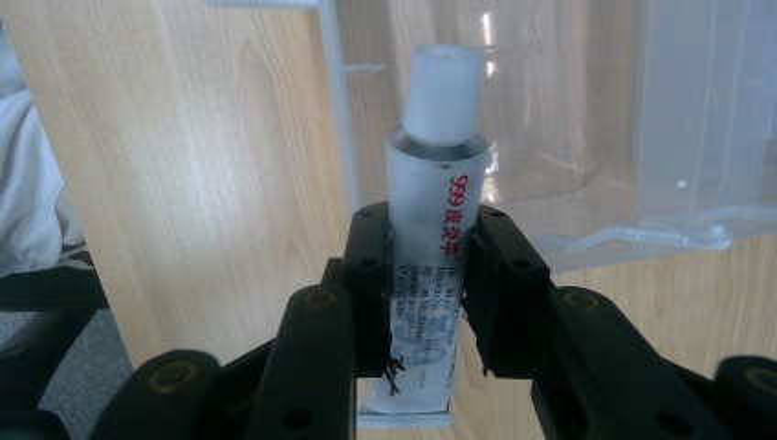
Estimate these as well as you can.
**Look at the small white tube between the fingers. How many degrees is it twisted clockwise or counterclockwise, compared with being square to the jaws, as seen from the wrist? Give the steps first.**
Ends: lower (416, 423); upper (447, 45)
Axis, upper to lower (right, down, forward): x=-0.03, y=0.93, z=0.36
Fingers: x=-0.01, y=-0.31, z=0.95
Result: clockwise by 2°

